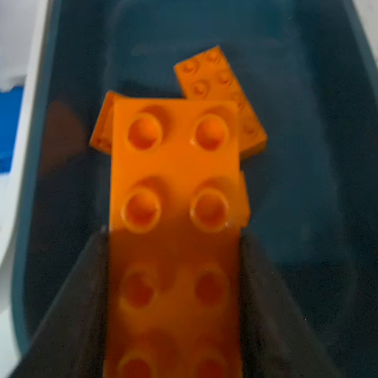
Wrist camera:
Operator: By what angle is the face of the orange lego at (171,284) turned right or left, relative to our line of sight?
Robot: 0°
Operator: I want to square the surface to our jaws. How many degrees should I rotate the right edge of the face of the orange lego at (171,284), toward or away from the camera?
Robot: 0°
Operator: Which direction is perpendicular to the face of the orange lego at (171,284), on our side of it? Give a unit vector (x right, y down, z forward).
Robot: [0.04, -0.08, -1.00]
